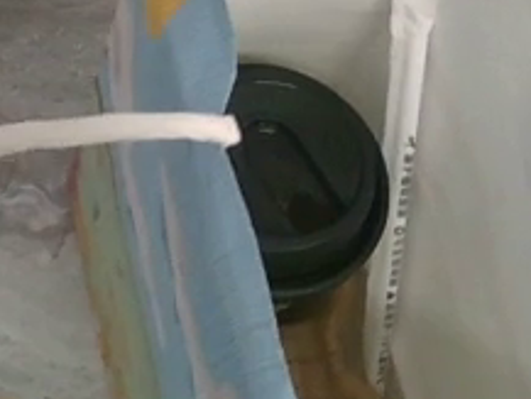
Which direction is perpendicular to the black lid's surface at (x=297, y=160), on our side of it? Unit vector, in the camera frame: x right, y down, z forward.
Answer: x=0.30, y=-0.36, z=-0.88
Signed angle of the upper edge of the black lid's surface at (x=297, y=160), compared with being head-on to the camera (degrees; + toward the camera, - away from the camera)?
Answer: -25
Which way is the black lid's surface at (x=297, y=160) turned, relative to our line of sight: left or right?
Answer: right
